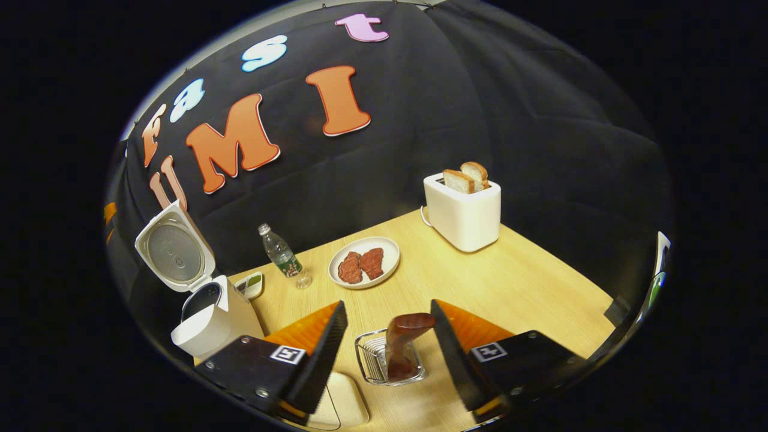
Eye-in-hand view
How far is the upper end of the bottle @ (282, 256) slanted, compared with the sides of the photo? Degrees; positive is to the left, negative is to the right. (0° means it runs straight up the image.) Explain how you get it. Ends: upper (259, 225); lower (308, 285)
Result: 39
